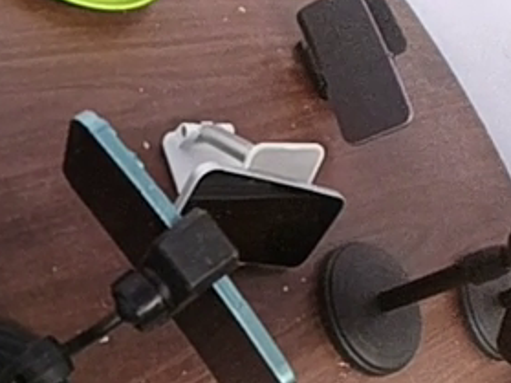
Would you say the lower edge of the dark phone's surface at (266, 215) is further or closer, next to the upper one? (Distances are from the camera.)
Further.
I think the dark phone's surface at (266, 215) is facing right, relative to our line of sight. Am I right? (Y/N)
Y
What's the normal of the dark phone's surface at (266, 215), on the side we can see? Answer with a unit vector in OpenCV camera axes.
[0.51, 0.61, -0.60]
